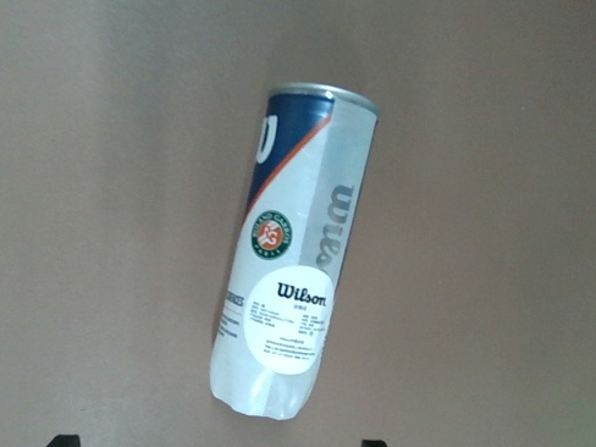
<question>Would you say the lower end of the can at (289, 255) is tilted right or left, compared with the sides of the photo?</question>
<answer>left</answer>
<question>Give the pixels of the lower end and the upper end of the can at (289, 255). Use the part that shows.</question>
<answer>(253, 416) and (328, 86)</answer>
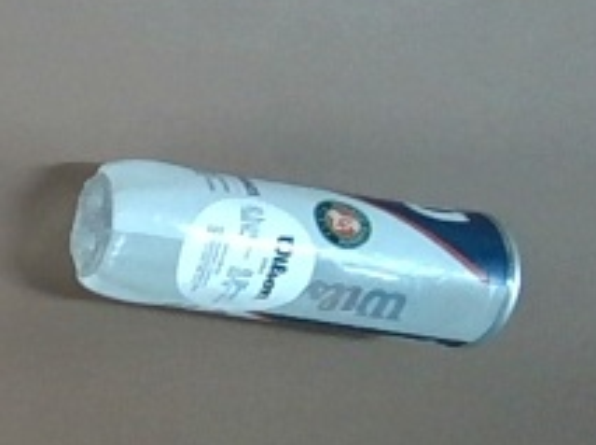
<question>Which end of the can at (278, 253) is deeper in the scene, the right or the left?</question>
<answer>the right end</answer>
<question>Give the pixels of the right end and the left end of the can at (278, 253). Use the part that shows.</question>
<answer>(519, 291) and (73, 221)</answer>
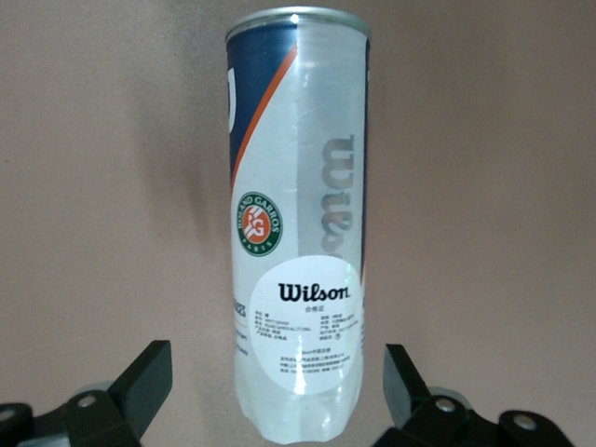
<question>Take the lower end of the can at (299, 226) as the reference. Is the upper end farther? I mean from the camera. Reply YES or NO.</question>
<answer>NO</answer>
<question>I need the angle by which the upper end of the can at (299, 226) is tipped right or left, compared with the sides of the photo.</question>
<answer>0 deg</answer>
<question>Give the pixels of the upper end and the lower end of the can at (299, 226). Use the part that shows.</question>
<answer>(298, 6) and (299, 444)</answer>
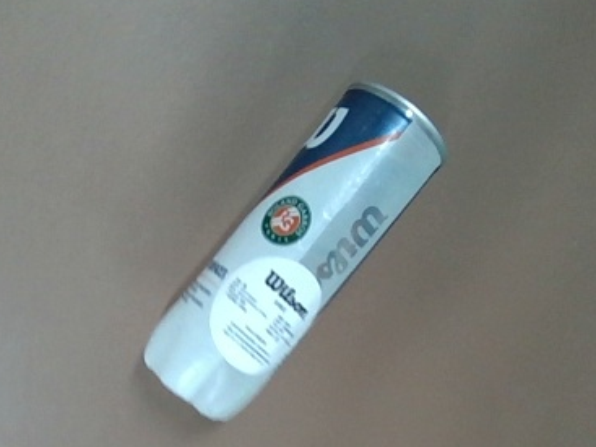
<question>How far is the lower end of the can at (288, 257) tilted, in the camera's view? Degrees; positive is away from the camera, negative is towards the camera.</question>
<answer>-8</answer>
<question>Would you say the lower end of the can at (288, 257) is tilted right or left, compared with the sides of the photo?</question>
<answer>left</answer>
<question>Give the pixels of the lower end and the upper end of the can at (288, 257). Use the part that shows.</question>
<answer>(177, 395) and (411, 103)</answer>
